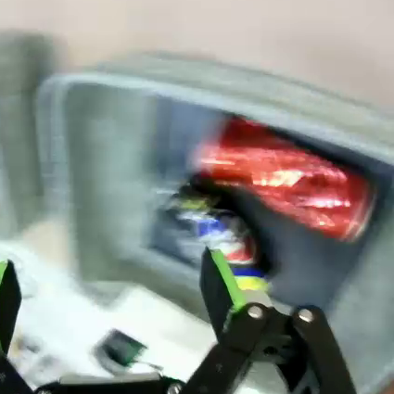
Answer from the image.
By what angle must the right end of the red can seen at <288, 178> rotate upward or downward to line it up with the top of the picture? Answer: Turn it 28° up
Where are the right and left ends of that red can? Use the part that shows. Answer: <367, 223> and <206, 137>
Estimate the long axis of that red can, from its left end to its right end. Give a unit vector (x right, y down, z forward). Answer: (0.90, 0.44, 0.01)
